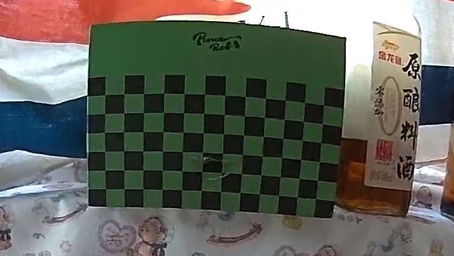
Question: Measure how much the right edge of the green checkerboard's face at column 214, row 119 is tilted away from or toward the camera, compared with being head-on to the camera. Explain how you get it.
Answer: Normal (right, down, forward): x=0.04, y=0.01, z=-1.00
Result: Away by 1 degree

